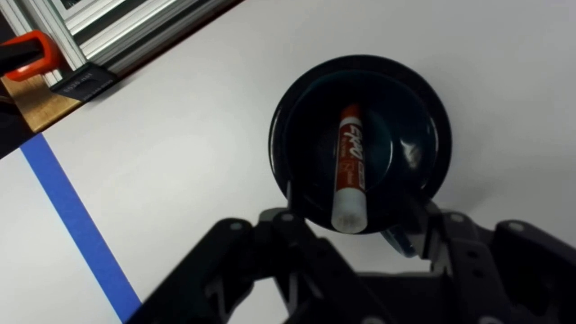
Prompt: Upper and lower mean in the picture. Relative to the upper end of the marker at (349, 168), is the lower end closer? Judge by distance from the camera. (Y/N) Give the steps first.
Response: Ends: lower (349, 233); upper (350, 104)
Axis, upper to lower (right, down, forward): x=-0.14, y=0.66, z=-0.74
Result: Y

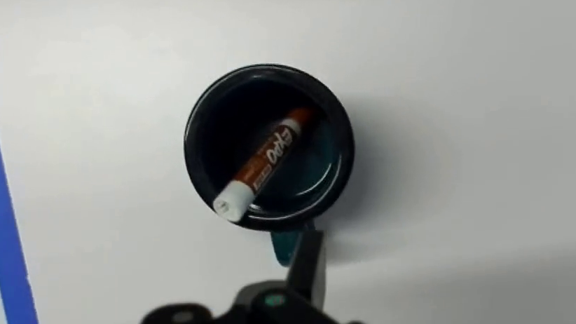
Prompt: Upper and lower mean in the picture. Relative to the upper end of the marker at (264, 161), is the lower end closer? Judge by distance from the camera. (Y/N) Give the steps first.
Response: Ends: lower (222, 217); upper (305, 106)
Axis, upper to lower (right, down, forward): x=-0.40, y=0.59, z=-0.70
Result: Y

